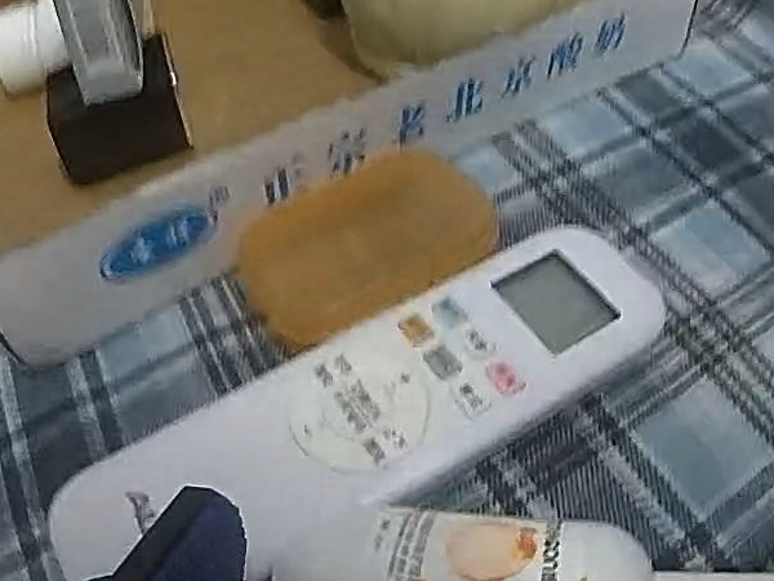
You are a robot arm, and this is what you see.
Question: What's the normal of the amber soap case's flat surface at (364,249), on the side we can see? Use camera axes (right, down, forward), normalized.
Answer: [0.00, -0.59, -0.81]

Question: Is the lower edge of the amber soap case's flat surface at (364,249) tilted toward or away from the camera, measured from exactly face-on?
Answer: toward

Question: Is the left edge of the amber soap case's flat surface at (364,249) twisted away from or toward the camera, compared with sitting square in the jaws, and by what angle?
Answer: toward by 10°

